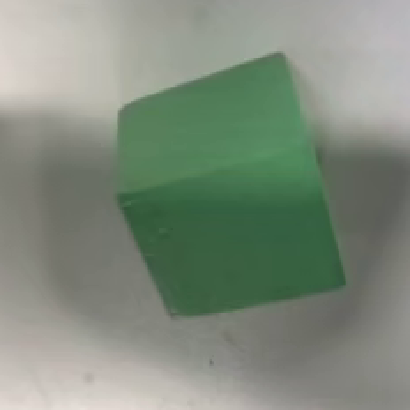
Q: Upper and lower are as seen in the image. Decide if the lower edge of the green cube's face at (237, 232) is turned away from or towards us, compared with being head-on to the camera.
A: Away from us
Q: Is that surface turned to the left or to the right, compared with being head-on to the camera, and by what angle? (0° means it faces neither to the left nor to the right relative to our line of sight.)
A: To the right by 7°
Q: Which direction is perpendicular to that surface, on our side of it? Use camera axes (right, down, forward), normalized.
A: (0.07, 0.58, -0.81)
